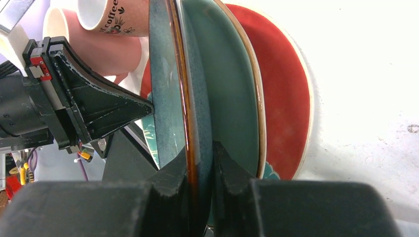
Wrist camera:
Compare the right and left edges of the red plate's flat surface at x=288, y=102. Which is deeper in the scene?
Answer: Left.
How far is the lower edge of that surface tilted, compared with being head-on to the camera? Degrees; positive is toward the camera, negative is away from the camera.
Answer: -1
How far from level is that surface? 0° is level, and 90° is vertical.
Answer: 3 degrees.
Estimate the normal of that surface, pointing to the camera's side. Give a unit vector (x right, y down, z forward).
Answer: [-0.57, 0.08, -0.82]
